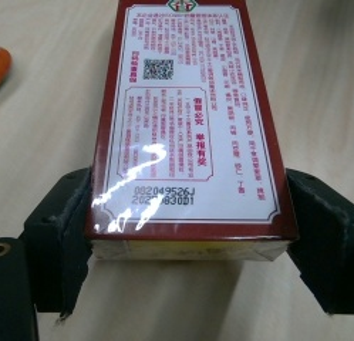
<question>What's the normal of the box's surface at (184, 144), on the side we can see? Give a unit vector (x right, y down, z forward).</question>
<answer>[0.06, -0.51, -0.86]</answer>
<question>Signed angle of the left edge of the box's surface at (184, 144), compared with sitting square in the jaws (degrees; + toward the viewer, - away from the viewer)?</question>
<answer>0</answer>
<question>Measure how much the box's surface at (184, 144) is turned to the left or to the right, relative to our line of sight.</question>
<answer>right by 5°</answer>
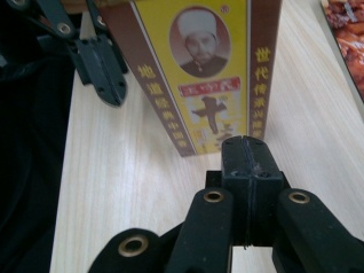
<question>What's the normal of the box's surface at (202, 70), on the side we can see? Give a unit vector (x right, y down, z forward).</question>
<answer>[0.06, 0.84, -0.53]</answer>
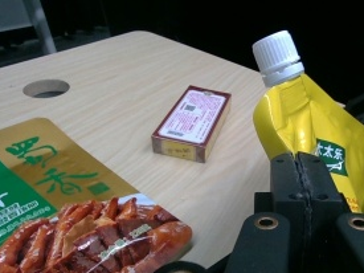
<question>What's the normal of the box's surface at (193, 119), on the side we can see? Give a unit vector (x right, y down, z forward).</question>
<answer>[-0.01, -0.78, -0.62]</answer>
